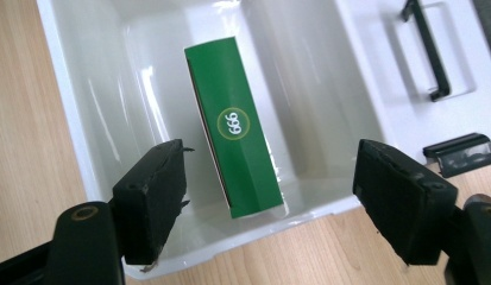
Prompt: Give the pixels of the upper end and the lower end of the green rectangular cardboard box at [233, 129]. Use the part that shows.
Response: [208, 42] and [256, 212]

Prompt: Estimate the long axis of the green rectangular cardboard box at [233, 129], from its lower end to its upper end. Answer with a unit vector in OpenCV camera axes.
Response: (-0.27, -0.96, 0.06)

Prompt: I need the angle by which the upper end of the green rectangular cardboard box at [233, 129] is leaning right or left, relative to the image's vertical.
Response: 16 degrees left

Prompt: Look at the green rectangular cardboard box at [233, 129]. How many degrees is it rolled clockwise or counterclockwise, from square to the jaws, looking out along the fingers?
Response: 17 degrees counterclockwise

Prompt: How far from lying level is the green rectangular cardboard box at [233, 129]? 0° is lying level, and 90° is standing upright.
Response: 1 degree

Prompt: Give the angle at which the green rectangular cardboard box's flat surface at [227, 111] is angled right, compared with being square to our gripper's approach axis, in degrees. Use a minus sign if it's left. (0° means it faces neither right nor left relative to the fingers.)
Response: 4

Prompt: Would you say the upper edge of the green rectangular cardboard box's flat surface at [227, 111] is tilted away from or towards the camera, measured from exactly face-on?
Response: away from the camera

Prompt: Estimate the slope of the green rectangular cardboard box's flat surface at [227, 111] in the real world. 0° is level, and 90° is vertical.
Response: 1 degree

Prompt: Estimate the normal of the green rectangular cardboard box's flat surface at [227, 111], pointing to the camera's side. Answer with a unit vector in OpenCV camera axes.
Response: (0.06, -0.10, -0.99)

